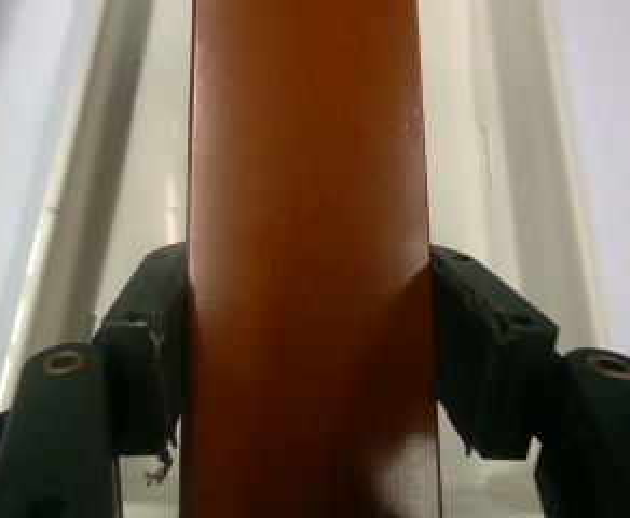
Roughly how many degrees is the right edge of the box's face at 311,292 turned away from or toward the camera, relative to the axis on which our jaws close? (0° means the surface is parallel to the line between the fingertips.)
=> 1° away.
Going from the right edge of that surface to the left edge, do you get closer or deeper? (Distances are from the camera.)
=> Closer.
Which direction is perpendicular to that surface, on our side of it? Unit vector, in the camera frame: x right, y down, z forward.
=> (0.15, -0.10, -0.98)
